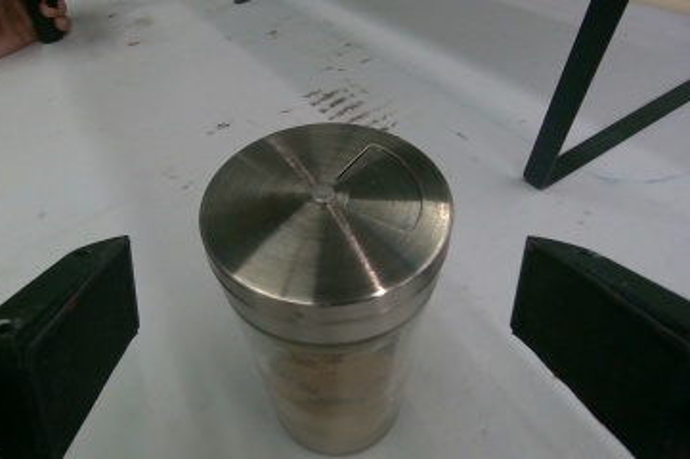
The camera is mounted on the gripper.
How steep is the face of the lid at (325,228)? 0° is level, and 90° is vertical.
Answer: 2°
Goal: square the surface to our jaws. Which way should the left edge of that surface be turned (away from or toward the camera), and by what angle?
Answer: Turn it toward the camera by 7°
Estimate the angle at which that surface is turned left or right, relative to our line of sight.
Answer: Left by 3°
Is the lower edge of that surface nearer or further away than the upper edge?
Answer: Nearer
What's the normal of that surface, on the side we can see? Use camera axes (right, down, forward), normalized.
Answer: (-0.01, -0.64, -0.76)
